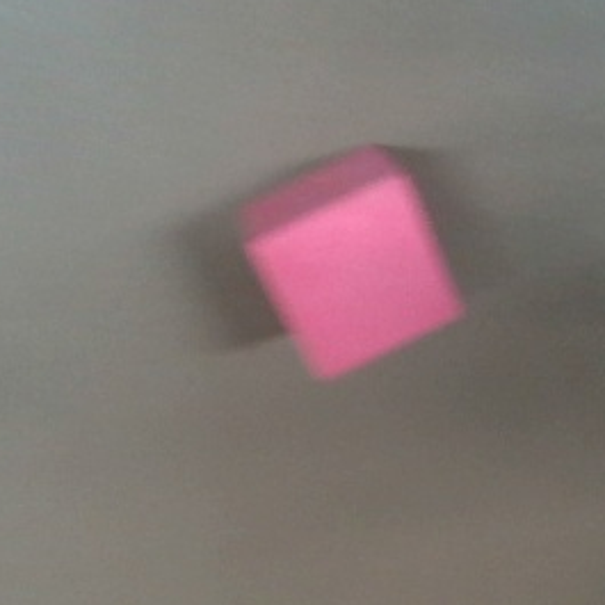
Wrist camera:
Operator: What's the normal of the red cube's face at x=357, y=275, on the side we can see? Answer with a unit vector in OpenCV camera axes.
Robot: [0.07, 0.30, -0.95]
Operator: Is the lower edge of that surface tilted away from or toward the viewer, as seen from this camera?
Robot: away
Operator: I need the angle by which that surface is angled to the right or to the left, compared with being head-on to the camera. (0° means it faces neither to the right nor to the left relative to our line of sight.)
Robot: 7 deg right
